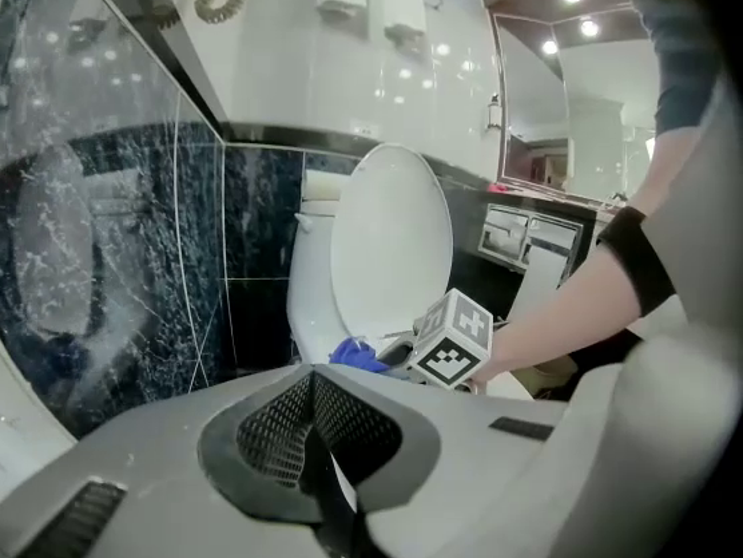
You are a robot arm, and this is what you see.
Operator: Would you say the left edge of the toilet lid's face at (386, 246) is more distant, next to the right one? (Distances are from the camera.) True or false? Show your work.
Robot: Normal (right, down, forward): x=0.51, y=0.16, z=-0.84
Result: false
